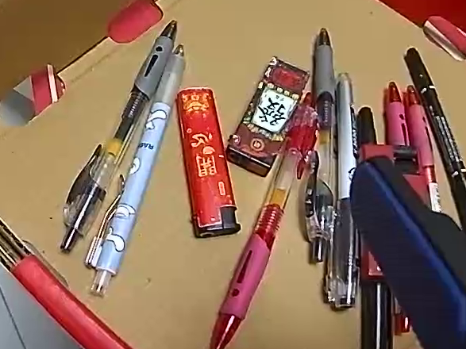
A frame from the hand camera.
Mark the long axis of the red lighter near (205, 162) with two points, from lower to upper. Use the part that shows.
(216, 237) and (193, 86)
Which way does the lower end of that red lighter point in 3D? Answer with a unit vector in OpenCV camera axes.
[0.17, 0.91, -0.38]
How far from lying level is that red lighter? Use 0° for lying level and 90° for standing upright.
0 degrees
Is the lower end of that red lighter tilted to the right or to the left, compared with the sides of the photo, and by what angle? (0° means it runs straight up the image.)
9 degrees to the right
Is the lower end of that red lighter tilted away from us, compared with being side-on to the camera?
Nope
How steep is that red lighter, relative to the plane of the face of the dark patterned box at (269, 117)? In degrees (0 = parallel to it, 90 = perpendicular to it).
1 degree
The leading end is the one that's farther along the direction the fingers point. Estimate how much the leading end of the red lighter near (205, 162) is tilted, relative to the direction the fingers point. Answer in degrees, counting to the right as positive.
-5
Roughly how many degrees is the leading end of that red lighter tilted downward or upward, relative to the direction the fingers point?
33 degrees upward
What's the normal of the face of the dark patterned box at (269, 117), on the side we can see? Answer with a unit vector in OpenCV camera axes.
[0.20, -0.42, -0.89]
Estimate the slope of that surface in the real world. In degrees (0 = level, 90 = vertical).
1 degree
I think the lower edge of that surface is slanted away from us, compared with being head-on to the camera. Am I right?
Nope
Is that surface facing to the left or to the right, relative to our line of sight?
To the right
